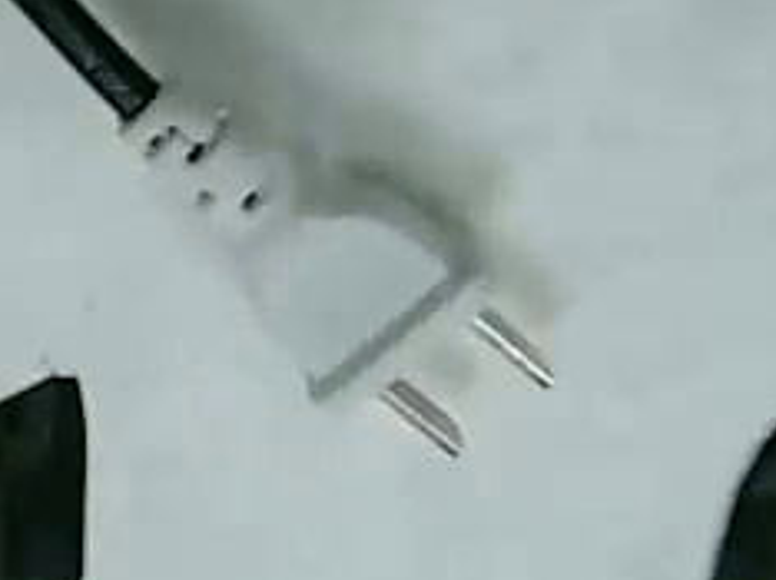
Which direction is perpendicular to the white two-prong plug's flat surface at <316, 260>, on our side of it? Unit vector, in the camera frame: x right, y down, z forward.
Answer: (0.18, 0.52, -0.83)
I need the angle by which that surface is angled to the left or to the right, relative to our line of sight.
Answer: 10° to the right
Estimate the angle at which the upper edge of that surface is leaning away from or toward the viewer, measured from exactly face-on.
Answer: 31° toward the viewer
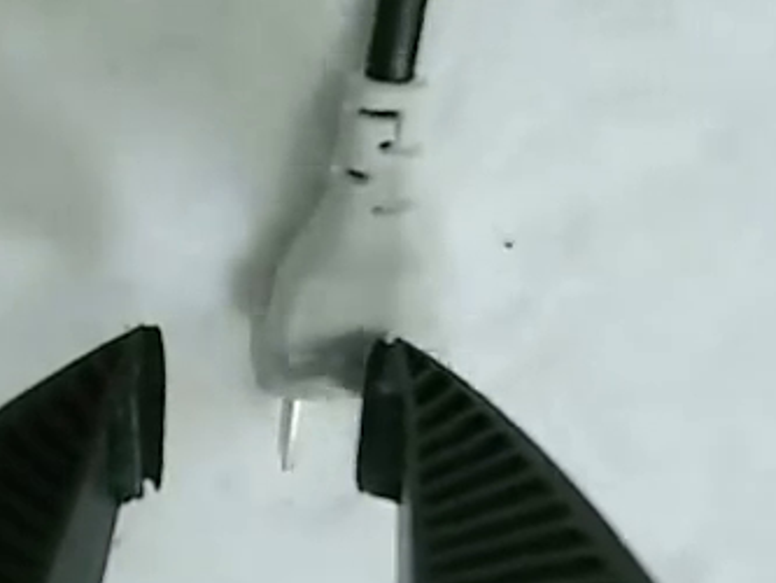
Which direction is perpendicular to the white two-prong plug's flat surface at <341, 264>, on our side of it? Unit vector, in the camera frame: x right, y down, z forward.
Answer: (0.08, 0.60, -0.79)
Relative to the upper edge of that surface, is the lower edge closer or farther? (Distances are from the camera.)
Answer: farther
